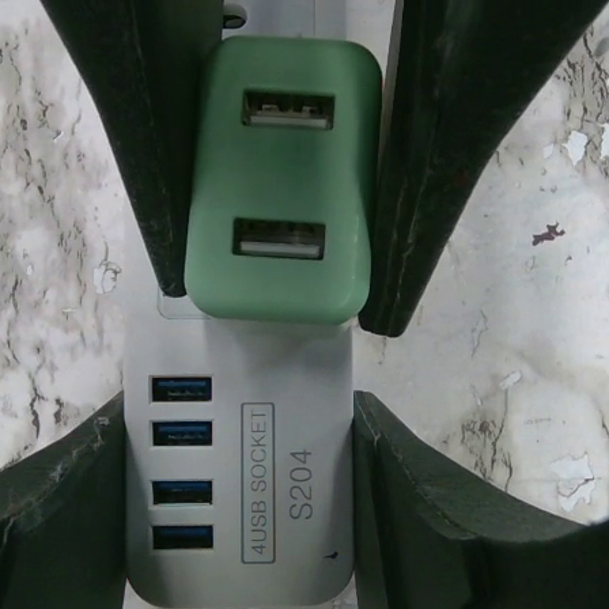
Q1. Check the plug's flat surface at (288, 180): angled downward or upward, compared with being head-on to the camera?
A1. up

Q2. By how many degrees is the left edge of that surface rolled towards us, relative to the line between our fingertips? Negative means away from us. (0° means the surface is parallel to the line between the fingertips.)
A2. -2

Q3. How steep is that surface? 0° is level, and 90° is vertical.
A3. 0 degrees

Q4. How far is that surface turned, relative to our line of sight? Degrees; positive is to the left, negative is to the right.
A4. 0

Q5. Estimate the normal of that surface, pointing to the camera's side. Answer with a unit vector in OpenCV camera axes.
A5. [0.03, -0.10, -0.99]

